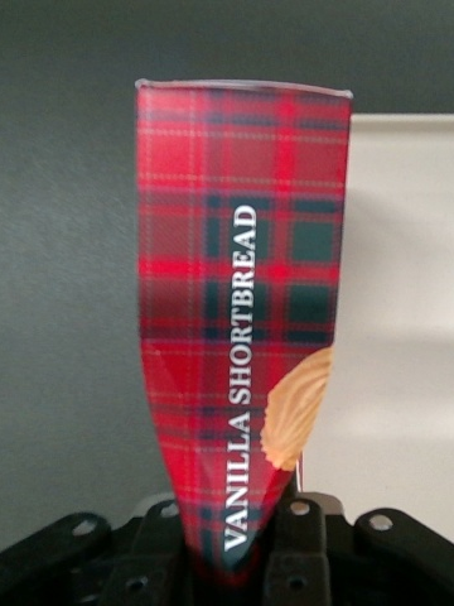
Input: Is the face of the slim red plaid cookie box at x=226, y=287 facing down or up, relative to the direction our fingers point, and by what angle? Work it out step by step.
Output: Normal (right, down, forward): (-0.05, 0.15, -0.99)
Fingers: (0.10, -0.15, 0.98)
Result: 0 degrees
